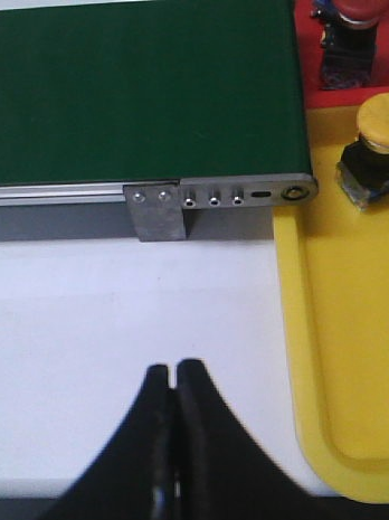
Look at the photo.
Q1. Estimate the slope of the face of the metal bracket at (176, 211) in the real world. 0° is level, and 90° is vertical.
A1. 88 deg

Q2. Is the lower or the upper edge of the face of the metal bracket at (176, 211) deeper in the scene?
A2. The lower edge

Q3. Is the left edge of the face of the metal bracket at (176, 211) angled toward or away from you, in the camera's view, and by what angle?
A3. 3 deg away from me

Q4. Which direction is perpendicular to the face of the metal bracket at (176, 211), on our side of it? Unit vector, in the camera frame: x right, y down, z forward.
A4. [-0.01, 0.91, -0.41]

